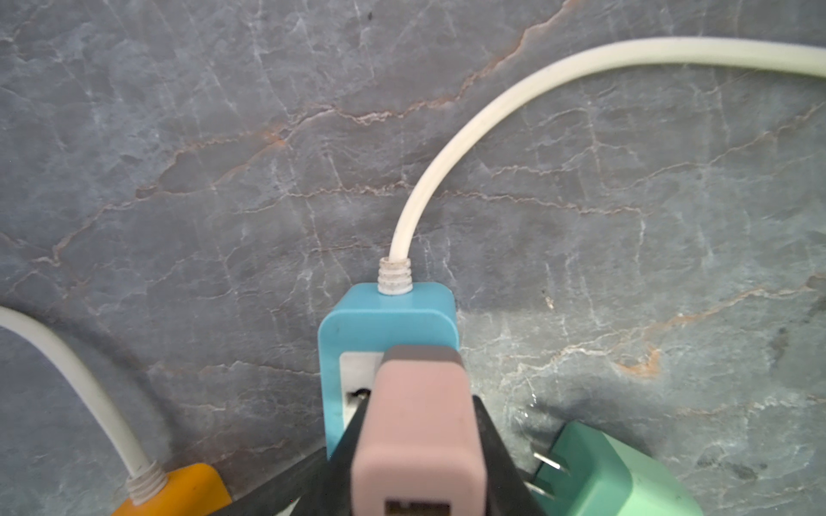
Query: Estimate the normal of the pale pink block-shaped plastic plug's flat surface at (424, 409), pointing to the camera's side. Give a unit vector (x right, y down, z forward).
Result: x=0.01, y=-0.98, z=-0.18
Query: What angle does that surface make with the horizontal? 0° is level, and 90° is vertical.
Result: 90°
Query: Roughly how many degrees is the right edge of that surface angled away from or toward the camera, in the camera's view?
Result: away from the camera by 2°
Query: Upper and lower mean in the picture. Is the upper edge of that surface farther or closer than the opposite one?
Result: farther
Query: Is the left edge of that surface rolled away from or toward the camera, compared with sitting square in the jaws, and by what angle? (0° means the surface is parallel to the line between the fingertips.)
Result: toward the camera by 1°
